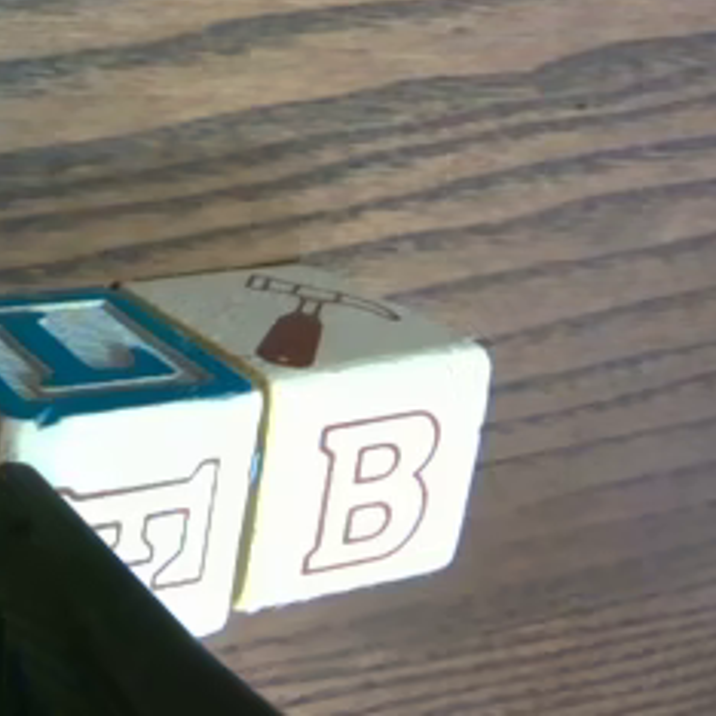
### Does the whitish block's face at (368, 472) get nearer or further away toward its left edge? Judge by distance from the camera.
Nearer

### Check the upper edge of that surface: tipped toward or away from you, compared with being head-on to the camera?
Toward me

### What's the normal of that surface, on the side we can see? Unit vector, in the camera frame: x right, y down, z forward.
(0.68, 0.37, -0.63)

